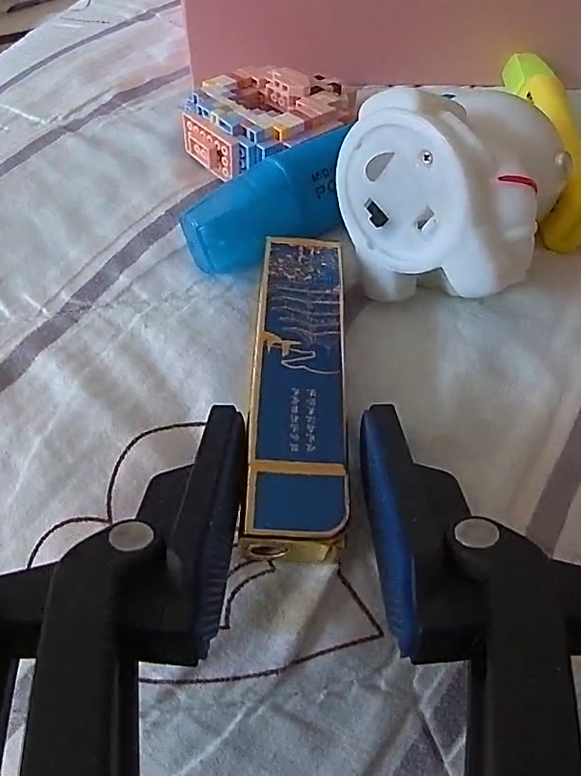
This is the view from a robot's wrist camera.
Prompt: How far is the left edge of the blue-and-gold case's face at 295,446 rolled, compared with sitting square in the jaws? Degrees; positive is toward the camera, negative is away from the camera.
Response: 1

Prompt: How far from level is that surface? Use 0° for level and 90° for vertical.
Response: 4°

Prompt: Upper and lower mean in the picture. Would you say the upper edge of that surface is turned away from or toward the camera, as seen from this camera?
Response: away

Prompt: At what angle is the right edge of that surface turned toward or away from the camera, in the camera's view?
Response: 2° away

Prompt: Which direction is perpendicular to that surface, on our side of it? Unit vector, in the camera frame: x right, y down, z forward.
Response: [0.03, -0.58, -0.82]

